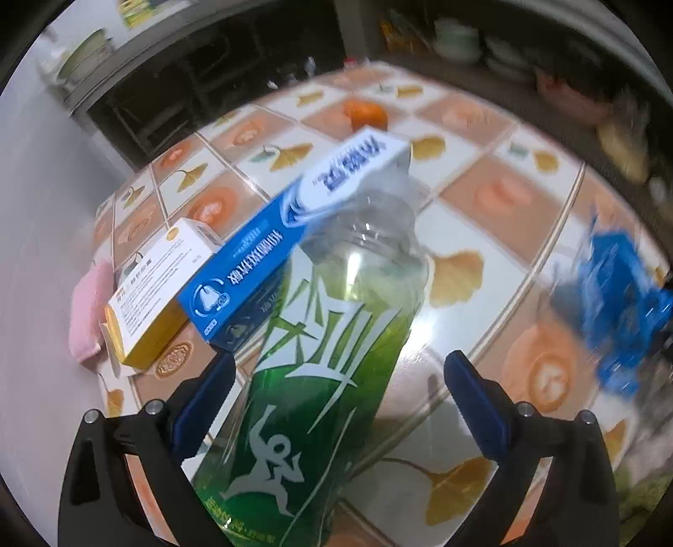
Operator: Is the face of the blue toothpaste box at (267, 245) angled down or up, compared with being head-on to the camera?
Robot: up
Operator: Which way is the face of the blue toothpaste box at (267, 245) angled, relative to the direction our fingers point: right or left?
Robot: left
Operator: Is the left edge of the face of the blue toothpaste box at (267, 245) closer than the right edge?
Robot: no
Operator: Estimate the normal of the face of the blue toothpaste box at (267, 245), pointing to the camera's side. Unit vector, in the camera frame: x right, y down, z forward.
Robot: x=-0.11, y=-0.39, z=-0.91
